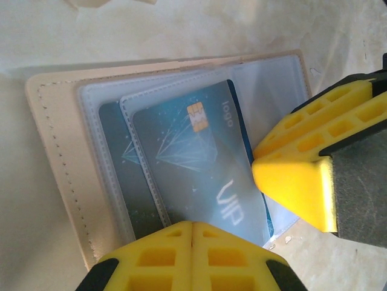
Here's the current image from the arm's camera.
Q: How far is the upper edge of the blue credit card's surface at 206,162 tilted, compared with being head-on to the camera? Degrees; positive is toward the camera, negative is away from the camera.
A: -4
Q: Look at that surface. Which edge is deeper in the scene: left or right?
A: The right edge.
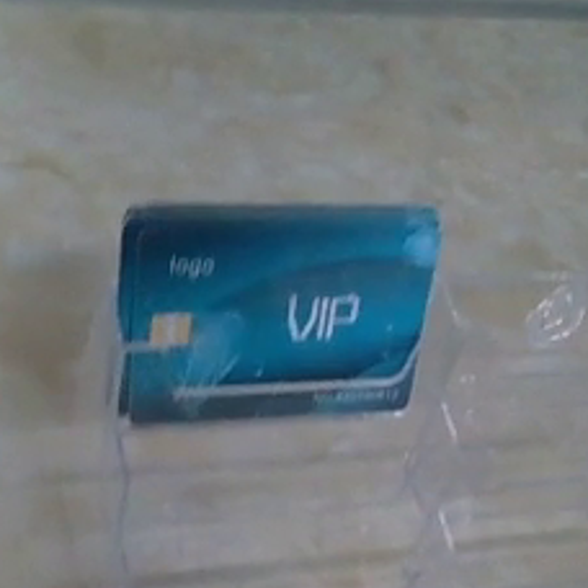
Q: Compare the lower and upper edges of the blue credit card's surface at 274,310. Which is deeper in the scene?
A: The lower edge.
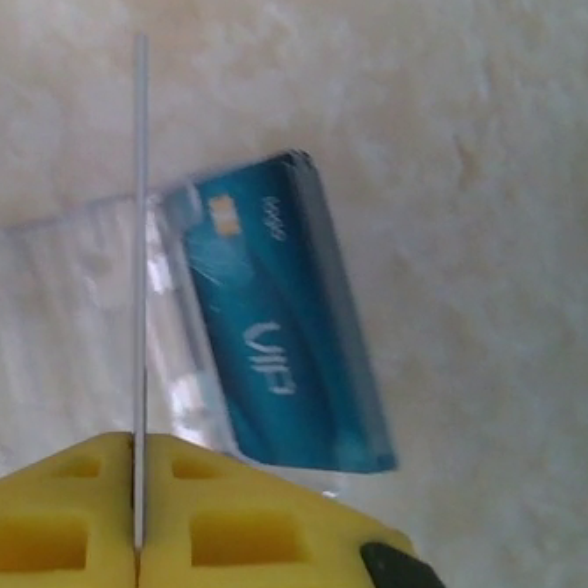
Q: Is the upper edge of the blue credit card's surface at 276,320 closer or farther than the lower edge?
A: Closer.
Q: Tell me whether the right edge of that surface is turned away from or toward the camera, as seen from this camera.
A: Toward the camera.
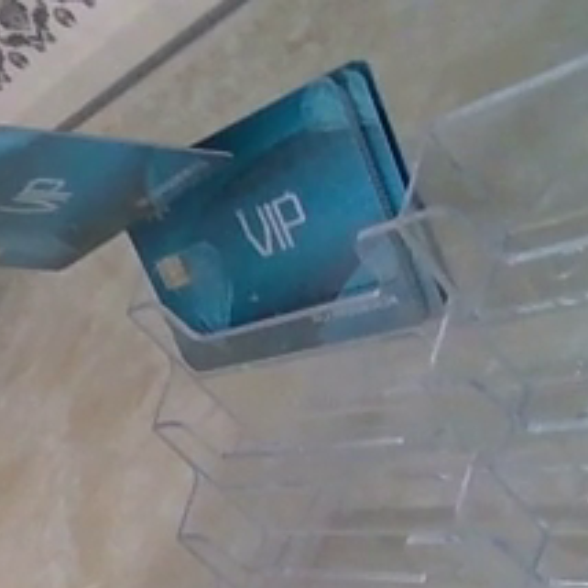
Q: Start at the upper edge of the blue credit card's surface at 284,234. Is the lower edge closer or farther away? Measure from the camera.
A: Farther away.
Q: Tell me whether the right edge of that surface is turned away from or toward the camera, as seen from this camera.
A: Toward the camera.
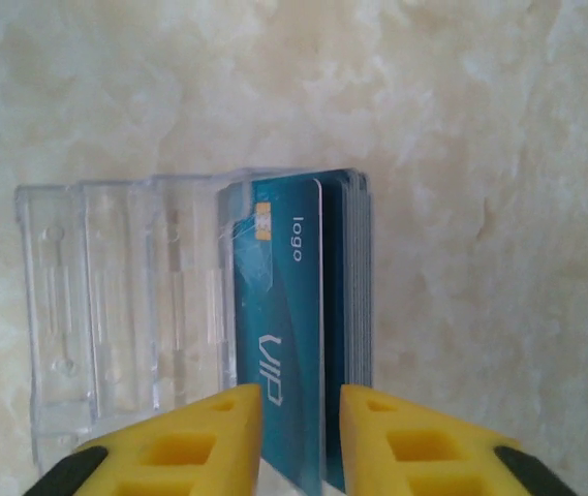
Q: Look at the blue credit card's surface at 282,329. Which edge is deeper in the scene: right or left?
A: The left edge.
